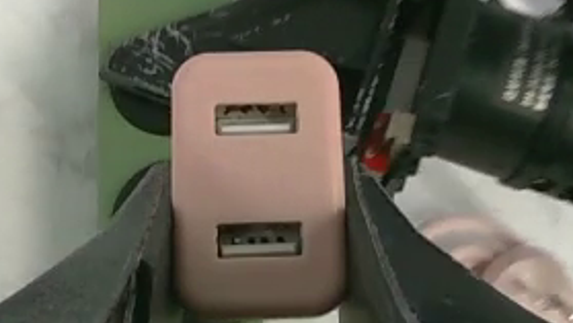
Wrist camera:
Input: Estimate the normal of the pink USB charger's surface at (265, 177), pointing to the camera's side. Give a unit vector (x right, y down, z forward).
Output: x=0.03, y=-0.16, z=-0.99
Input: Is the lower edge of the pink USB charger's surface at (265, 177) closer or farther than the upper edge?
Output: Closer
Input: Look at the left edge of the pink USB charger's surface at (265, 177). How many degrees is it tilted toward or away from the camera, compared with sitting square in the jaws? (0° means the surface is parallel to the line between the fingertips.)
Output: 1° toward
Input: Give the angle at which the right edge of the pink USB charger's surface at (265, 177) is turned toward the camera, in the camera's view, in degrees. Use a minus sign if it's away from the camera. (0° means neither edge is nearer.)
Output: 0
